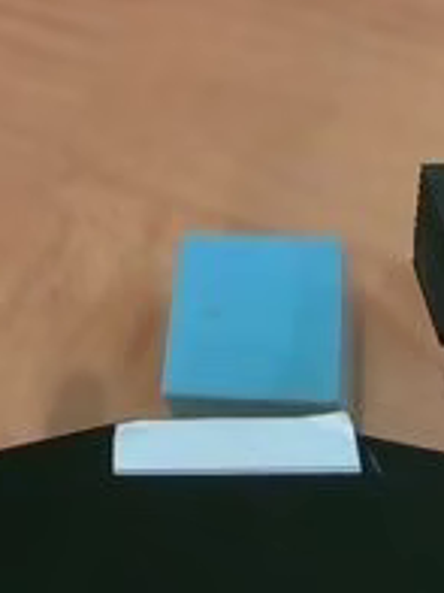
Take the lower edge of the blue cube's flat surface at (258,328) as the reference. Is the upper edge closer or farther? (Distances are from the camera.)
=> Farther.
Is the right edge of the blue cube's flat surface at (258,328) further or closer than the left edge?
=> Closer.
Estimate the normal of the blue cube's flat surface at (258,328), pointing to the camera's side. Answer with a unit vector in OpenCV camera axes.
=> (-0.17, -0.46, -0.87)
